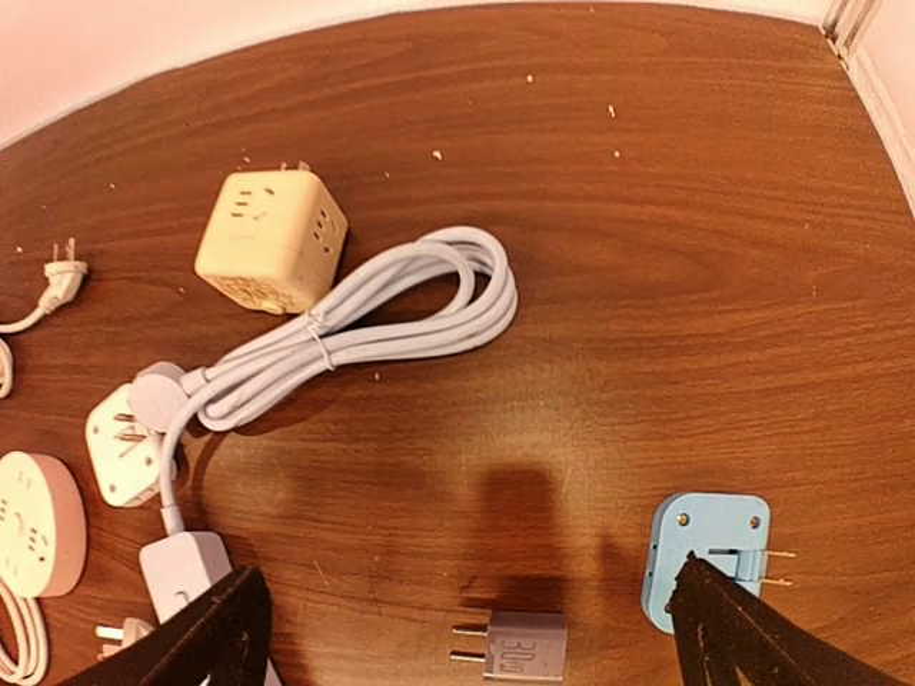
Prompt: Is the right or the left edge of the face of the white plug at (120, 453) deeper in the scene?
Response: The left edge.

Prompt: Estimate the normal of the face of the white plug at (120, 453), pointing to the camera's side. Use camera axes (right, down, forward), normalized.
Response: [-0.13, -0.29, -0.95]

